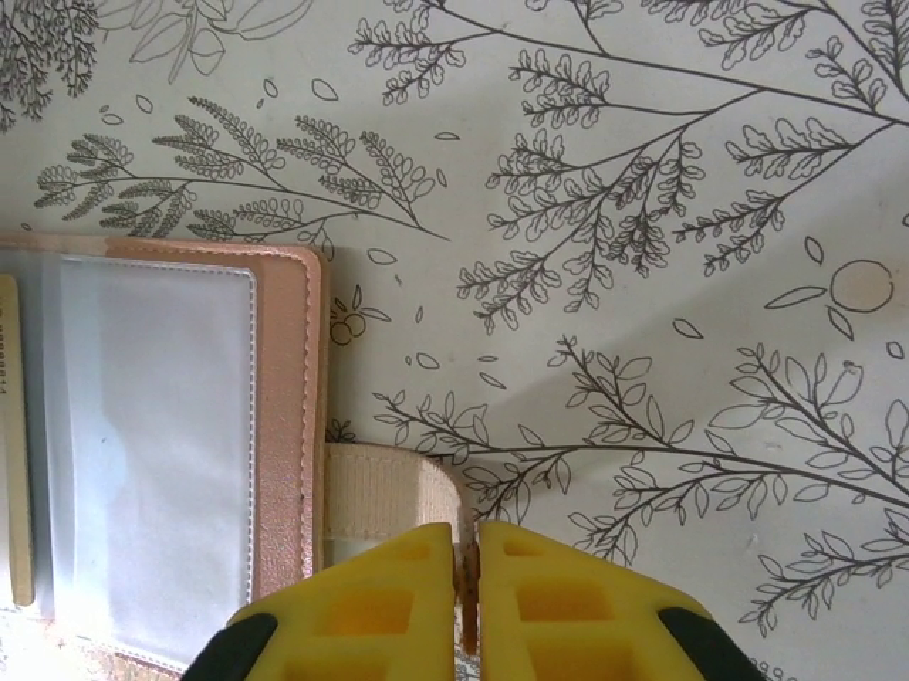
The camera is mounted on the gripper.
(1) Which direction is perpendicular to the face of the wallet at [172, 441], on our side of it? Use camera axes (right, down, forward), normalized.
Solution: x=-0.31, y=0.11, z=-0.94
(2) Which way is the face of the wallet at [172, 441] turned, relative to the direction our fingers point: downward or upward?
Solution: up
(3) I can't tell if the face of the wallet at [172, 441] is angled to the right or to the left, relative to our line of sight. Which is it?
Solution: left
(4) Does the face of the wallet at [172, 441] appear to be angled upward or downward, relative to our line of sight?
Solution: down
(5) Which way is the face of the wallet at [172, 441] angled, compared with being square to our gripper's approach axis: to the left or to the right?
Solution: left
